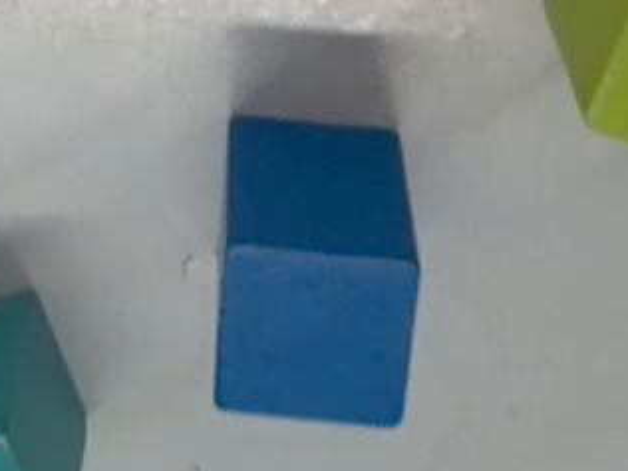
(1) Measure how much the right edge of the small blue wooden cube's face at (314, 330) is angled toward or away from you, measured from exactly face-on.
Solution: 1 degree away from me
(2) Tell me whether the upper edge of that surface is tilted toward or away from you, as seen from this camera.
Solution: toward me
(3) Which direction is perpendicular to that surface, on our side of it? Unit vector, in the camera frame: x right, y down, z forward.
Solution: x=0.02, y=0.62, z=-0.78
